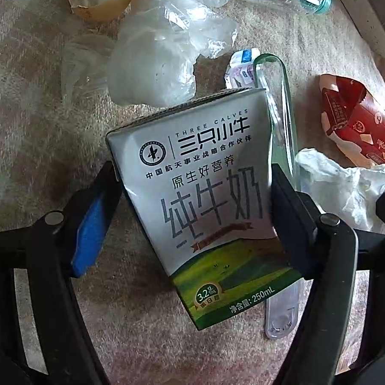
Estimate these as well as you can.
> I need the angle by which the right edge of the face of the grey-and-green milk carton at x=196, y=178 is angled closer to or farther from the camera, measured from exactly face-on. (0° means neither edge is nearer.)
12° farther
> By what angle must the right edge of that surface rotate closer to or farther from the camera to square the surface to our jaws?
Turn it 9° closer to the camera
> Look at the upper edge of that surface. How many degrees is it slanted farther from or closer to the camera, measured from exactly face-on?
25° closer
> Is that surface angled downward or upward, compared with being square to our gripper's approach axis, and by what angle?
7° up
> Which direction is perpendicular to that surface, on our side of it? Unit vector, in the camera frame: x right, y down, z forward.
(0.18, 0.47, -0.87)
